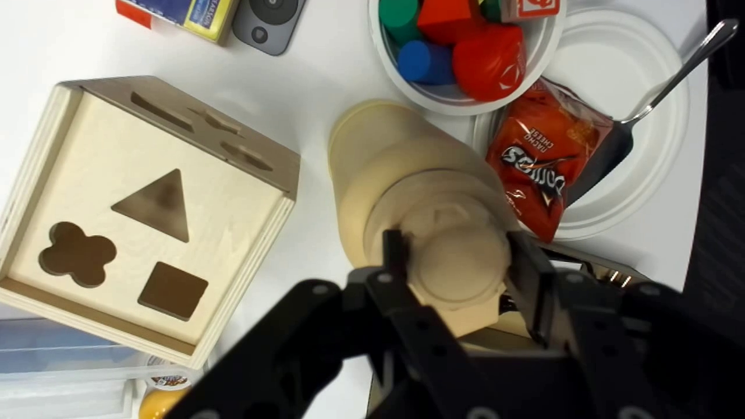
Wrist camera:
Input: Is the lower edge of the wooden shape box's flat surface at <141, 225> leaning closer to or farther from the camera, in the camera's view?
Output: Farther
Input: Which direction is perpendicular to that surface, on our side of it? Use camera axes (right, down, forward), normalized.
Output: x=0.12, y=0.32, z=-0.94
